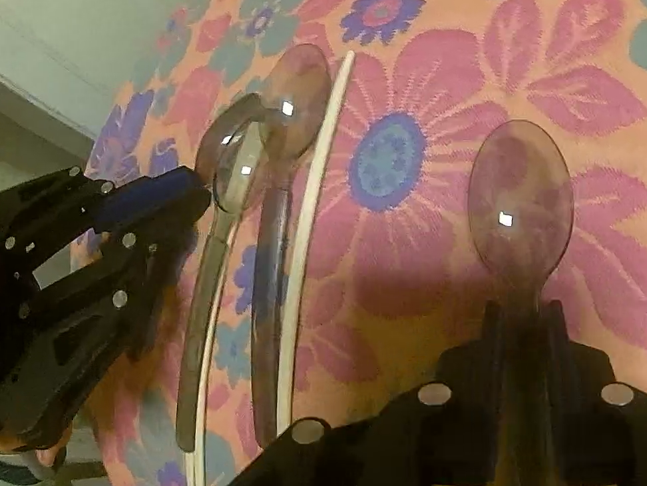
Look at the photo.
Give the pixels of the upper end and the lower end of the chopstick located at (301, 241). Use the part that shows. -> (352, 51) and (284, 436)
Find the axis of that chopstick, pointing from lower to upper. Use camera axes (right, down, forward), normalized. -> (0.19, -0.98, 0.07)
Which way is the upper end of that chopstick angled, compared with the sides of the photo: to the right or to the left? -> right
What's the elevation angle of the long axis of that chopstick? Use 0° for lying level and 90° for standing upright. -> 0°
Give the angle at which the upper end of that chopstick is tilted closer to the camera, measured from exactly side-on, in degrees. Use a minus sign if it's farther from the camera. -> -5
